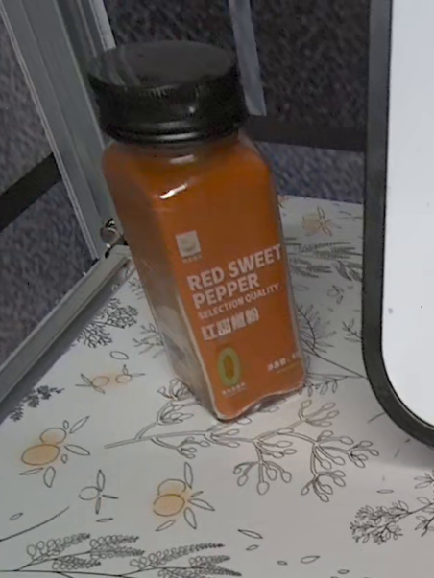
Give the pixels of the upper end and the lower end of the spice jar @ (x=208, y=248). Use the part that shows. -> (x=153, y=41) and (x=252, y=413)
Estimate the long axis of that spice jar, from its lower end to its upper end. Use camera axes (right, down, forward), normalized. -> (-0.20, -0.88, -0.44)
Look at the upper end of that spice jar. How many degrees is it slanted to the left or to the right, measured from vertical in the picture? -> To the left by 15 degrees
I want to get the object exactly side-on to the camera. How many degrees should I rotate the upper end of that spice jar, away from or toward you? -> Turn it away from me by 24 degrees
